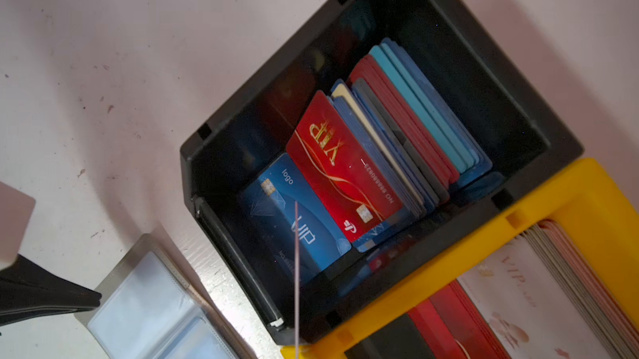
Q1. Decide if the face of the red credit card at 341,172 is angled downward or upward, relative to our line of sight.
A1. Down.

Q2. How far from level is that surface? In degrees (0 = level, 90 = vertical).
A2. 39°.

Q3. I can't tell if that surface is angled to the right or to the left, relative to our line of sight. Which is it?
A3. Left.

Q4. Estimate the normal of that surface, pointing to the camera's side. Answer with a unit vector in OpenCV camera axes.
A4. (-0.61, 0.27, -0.75)

